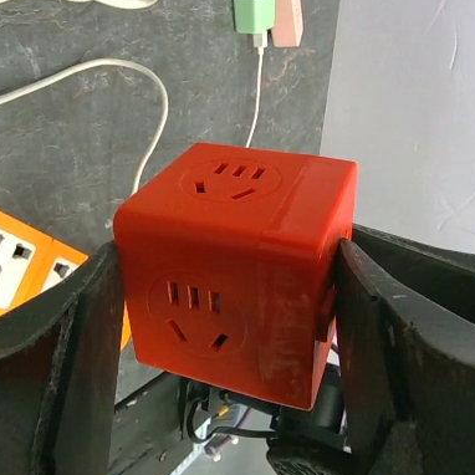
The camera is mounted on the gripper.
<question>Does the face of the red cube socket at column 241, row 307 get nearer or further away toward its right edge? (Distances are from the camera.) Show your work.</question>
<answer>Normal (right, down, forward): x=-0.30, y=0.51, z=-0.81
Result: nearer</answer>
